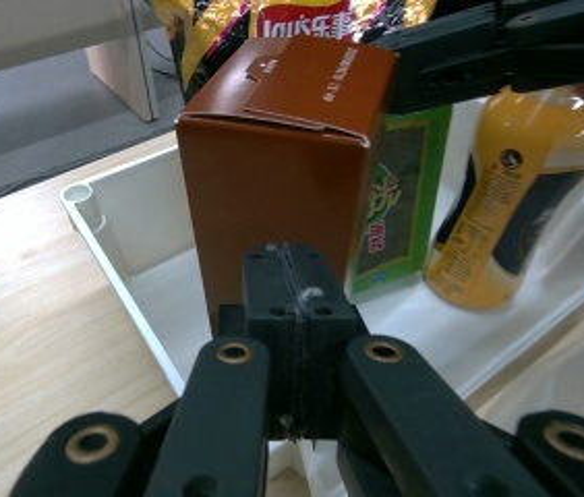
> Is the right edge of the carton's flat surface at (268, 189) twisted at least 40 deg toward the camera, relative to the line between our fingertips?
No.
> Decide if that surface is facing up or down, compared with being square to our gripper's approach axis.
Down.
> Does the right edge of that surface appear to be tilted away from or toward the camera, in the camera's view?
Toward.
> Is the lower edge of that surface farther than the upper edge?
Yes.
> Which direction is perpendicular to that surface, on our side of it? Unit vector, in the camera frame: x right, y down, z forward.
(-0.24, 0.70, -0.68)
